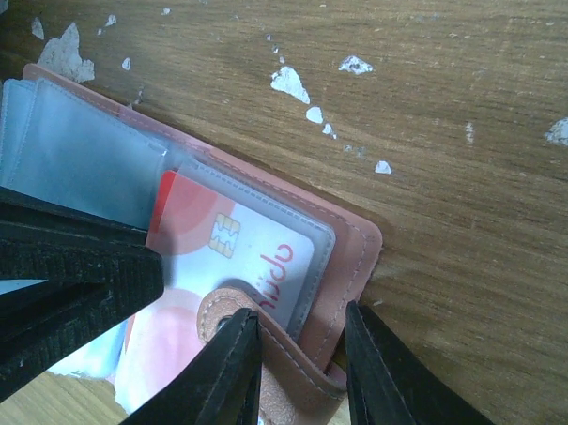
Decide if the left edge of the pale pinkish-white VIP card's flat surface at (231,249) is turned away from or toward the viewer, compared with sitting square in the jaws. away
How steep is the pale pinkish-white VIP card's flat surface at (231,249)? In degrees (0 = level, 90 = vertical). 2 degrees
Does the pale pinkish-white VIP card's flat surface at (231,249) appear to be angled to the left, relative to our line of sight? yes
